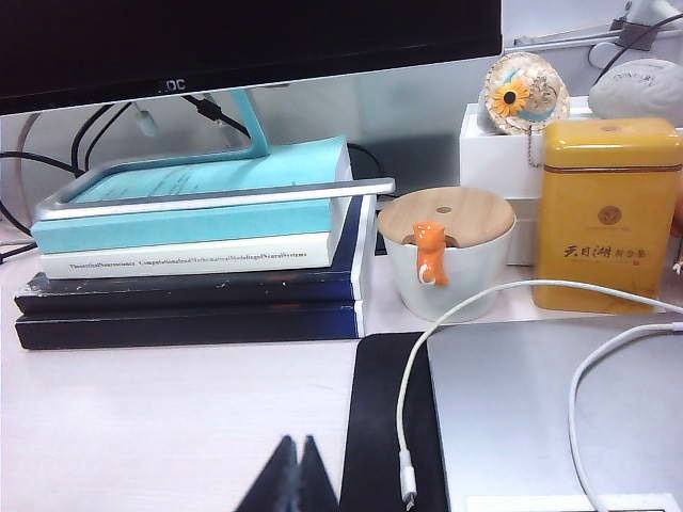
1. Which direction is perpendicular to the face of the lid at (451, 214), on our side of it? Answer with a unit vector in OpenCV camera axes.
[-0.12, -0.85, -0.51]
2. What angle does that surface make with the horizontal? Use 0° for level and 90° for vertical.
2 degrees
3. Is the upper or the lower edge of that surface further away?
upper
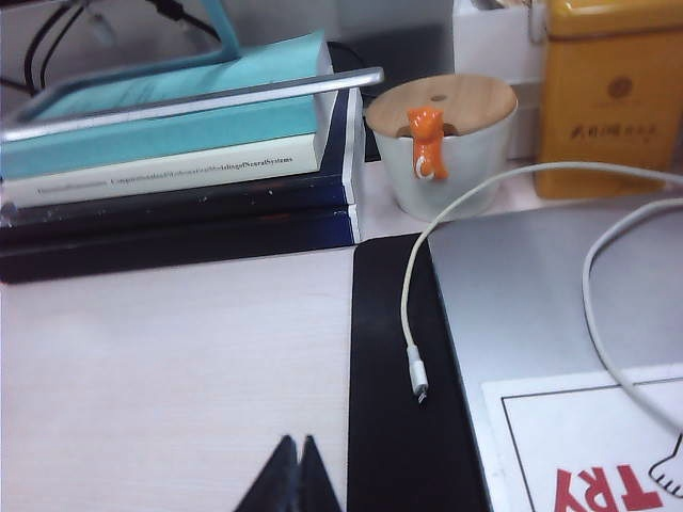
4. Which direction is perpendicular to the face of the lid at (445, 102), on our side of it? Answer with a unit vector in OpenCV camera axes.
[-0.17, -0.76, -0.63]
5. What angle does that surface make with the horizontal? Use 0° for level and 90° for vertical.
3 degrees
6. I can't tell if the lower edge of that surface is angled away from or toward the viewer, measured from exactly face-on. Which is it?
toward
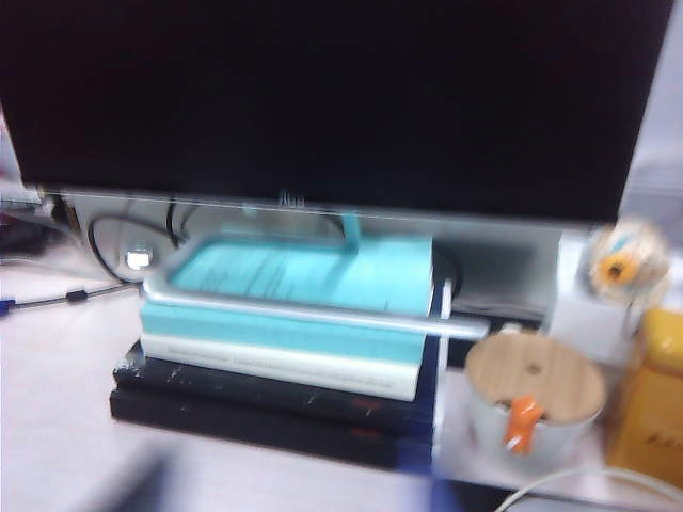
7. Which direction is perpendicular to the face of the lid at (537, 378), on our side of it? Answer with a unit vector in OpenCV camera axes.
[0.01, -0.87, -0.49]
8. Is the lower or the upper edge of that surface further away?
upper
